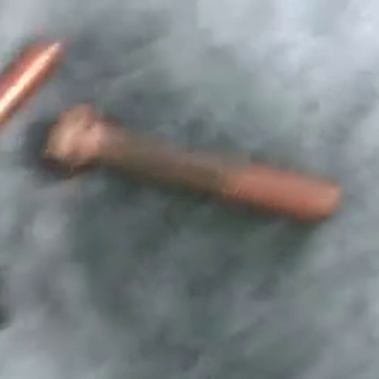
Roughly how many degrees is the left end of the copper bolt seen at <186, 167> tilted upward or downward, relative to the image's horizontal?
15° upward
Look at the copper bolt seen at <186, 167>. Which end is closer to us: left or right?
The left end
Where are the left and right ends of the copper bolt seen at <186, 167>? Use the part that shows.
<50, 132> and <337, 207>
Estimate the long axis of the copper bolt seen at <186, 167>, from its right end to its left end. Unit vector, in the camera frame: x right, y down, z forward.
x=-0.92, y=-0.30, z=-0.26
